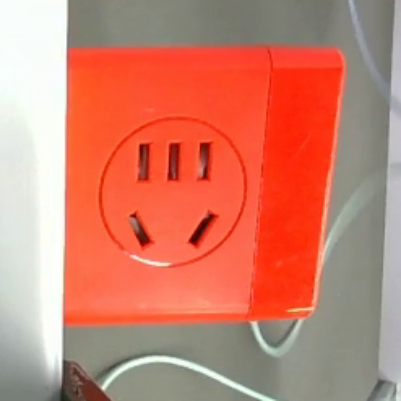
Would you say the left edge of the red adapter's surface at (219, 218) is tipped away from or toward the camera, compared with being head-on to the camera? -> Toward
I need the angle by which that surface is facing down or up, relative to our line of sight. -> 8 degrees down
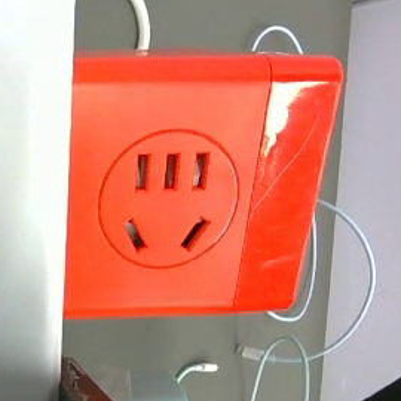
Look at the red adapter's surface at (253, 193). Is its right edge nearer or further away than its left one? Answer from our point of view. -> Further away
